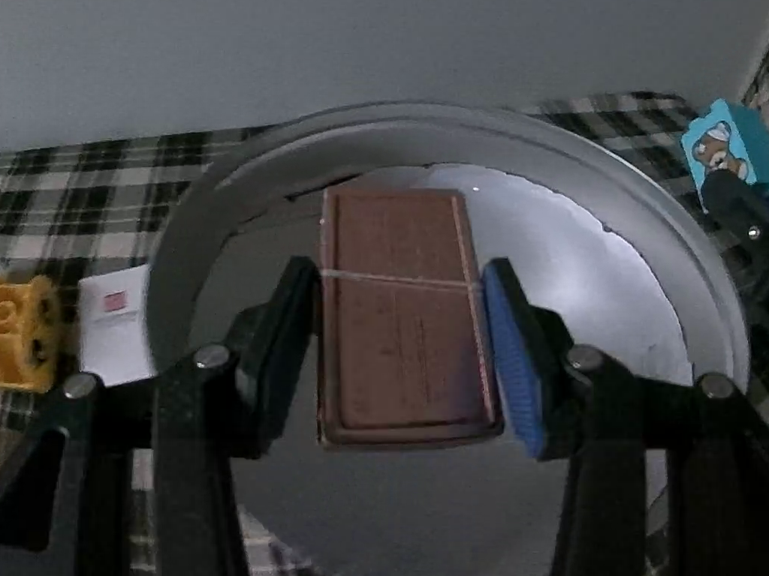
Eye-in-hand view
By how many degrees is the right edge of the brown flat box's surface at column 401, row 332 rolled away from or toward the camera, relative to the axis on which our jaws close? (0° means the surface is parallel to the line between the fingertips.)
5 degrees away from the camera

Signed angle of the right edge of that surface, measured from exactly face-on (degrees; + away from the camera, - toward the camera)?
6

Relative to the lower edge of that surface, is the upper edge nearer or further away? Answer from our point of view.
further away

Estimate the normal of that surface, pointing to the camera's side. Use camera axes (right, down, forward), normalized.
(0.07, -0.47, -0.88)

